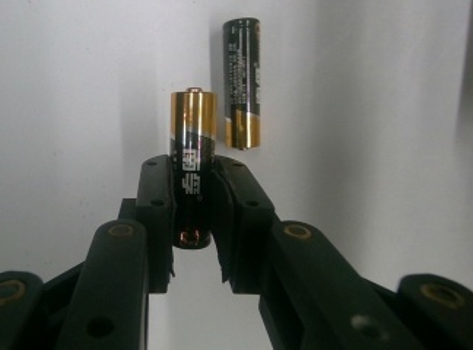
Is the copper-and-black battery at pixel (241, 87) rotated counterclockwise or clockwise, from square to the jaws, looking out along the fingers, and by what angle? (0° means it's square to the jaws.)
counterclockwise by 4 deg

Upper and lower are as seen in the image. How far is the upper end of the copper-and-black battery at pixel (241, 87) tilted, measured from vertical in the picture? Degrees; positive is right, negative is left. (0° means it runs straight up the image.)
-1

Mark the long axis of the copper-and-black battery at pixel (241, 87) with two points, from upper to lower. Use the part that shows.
(240, 18) and (242, 149)

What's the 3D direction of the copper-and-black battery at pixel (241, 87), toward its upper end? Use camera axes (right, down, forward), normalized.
x=-0.02, y=-0.98, z=-0.19

